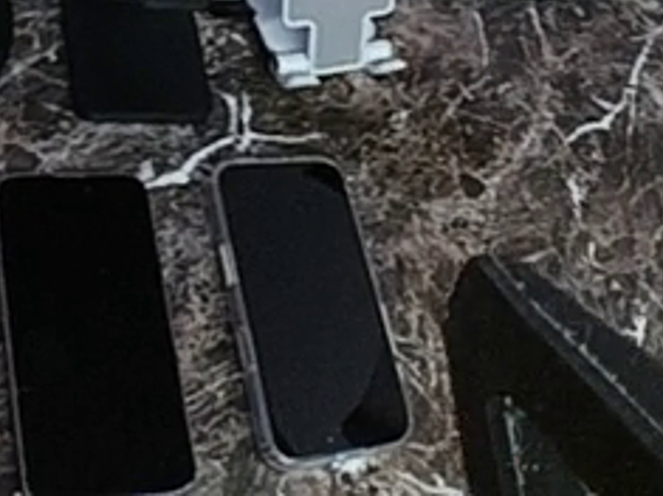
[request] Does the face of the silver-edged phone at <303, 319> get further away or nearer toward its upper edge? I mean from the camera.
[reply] further away
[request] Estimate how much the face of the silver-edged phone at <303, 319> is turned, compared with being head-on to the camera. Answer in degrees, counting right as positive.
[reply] 28
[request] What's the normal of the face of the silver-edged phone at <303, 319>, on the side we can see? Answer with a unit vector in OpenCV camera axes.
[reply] x=0.47, y=-0.38, z=-0.80
